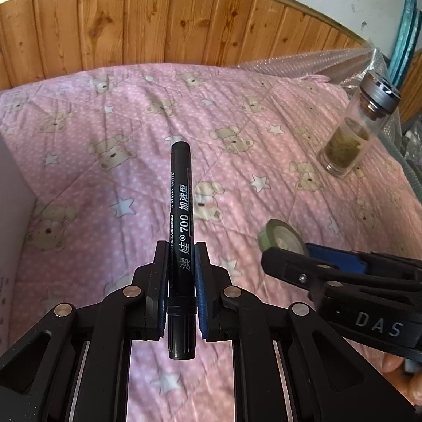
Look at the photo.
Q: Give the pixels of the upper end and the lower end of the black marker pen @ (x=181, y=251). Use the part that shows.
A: (x=179, y=141) and (x=182, y=360)
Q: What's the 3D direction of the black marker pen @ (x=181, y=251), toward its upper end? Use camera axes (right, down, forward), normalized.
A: x=-0.08, y=-0.89, z=0.45
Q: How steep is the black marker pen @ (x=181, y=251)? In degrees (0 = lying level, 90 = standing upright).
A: 2°
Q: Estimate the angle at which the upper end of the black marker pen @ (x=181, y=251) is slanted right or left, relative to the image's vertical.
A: 1° left
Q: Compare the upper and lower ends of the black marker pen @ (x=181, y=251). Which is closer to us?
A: The lower end
